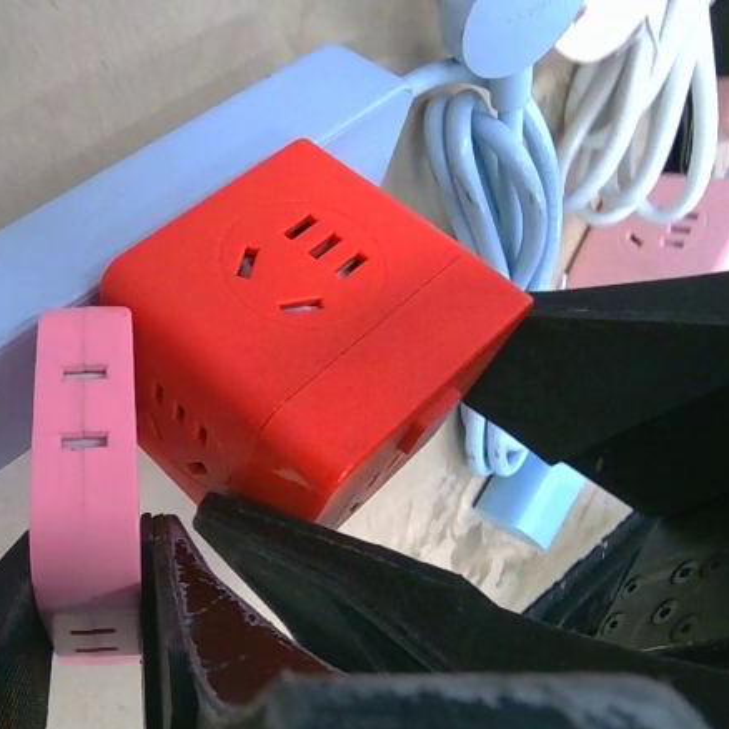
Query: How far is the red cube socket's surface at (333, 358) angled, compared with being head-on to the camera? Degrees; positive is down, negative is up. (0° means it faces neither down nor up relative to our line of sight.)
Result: -31
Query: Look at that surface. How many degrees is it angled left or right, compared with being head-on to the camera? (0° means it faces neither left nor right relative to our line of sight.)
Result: Right by 15°
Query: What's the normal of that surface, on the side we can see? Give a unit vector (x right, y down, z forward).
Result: x=0.25, y=-0.49, z=-0.83
